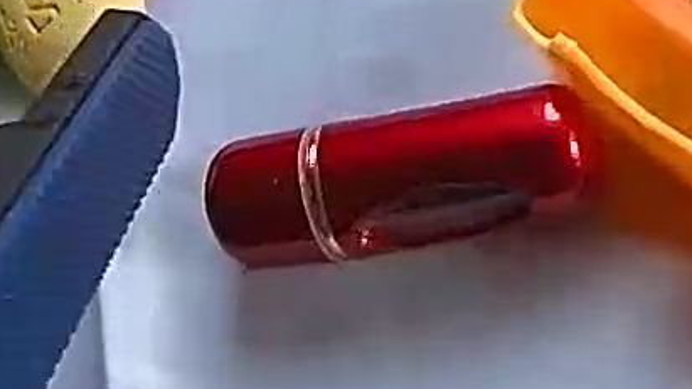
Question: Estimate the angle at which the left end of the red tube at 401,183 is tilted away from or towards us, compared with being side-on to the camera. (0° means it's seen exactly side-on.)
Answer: away by 15 degrees

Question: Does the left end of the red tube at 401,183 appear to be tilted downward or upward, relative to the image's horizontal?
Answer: down

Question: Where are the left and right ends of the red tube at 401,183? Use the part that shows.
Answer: 206,214 and 594,141

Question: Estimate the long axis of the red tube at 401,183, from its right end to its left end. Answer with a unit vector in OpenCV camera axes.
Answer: x=-0.93, y=0.18, z=0.31

